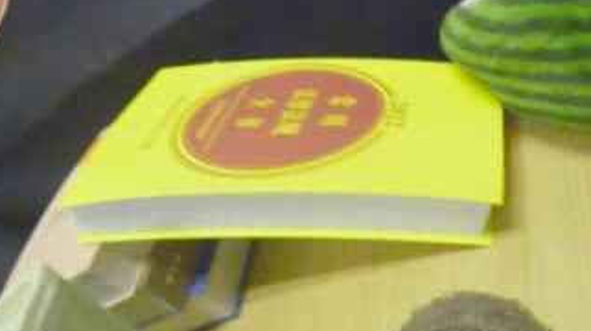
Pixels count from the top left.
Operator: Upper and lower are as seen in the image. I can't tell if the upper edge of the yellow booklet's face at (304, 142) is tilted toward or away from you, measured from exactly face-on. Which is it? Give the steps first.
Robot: Normal (right, down, forward): [-0.06, -0.76, -0.65]
Result: Away from me.
